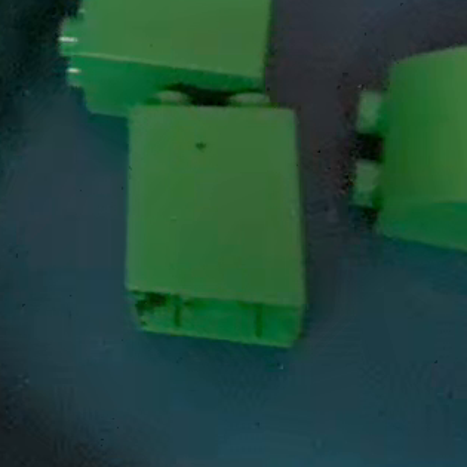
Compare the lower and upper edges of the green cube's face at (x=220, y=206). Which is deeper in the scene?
The upper edge
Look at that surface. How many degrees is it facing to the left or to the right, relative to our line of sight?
To the right by 1°
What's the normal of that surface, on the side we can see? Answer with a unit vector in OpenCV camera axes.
(0.02, -0.30, -0.95)
